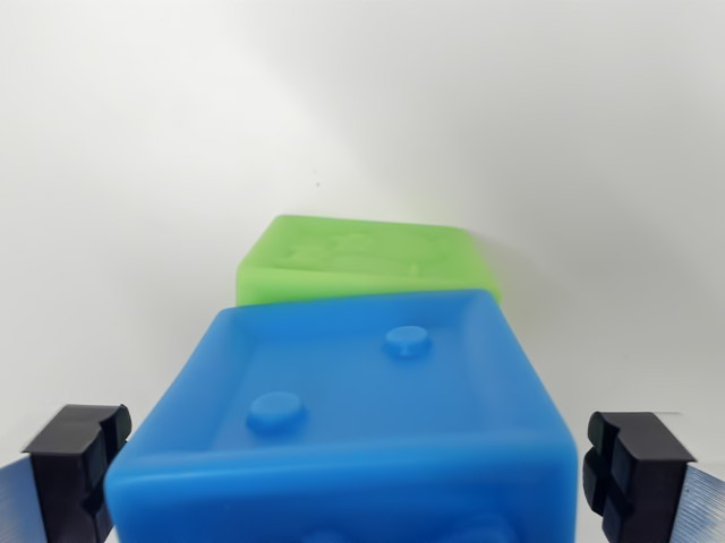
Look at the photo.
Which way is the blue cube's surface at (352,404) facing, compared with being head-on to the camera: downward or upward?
up
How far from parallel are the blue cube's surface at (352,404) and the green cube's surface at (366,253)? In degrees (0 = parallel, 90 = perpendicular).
9°
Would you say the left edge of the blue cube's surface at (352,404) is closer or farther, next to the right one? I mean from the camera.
farther
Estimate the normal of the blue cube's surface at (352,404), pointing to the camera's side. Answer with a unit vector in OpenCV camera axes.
x=-0.07, y=-0.95, z=-0.30
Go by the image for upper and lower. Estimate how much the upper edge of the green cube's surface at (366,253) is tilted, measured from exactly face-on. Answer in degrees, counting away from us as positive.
72
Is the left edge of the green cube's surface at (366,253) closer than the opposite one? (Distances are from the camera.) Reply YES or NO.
YES
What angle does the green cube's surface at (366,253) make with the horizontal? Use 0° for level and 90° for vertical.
87°
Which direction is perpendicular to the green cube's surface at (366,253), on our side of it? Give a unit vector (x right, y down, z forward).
x=0.08, y=-0.94, z=-0.33
